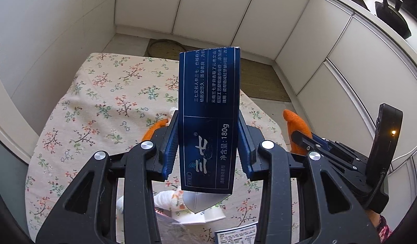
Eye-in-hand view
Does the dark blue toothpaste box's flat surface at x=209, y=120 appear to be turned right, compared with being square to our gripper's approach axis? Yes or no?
no
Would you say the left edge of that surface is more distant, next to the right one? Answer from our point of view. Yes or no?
yes
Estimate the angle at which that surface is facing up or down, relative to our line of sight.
12 deg down
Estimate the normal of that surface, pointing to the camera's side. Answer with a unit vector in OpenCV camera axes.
(-0.16, 0.20, -0.97)
